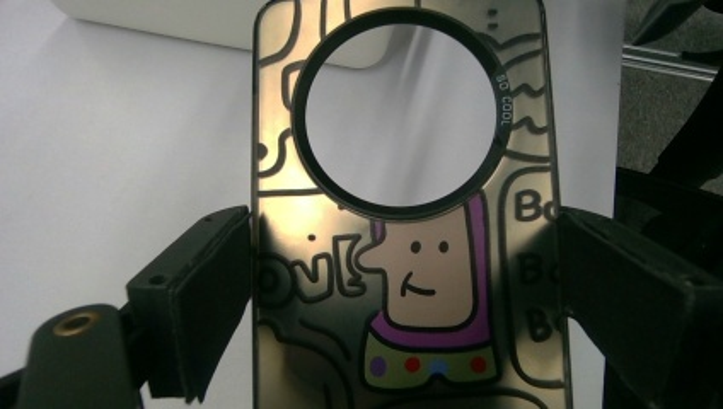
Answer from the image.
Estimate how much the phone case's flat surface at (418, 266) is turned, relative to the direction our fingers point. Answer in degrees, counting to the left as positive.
4

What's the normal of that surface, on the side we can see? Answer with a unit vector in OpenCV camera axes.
x=-0.06, y=-0.13, z=-0.99

